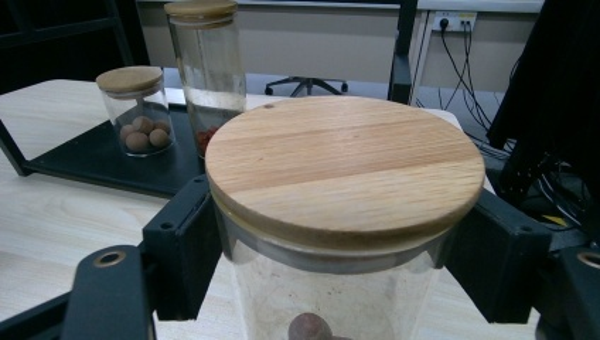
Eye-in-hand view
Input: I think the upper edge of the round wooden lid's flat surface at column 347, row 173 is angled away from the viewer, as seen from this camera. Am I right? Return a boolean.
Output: true
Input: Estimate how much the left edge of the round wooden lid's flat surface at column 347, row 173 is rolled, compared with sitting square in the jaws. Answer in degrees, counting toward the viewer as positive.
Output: -1
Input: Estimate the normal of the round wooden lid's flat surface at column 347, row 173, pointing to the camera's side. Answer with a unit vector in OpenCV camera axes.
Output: (0.00, -0.82, -0.57)
